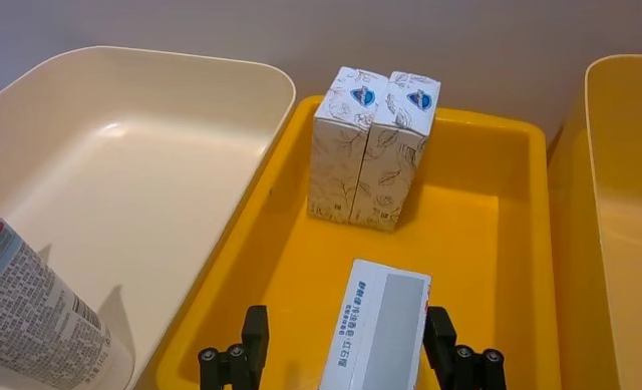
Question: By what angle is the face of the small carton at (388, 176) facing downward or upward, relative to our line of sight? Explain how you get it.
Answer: Normal (right, down, forward): [-0.28, 0.70, -0.66]
Result: down by 43 degrees

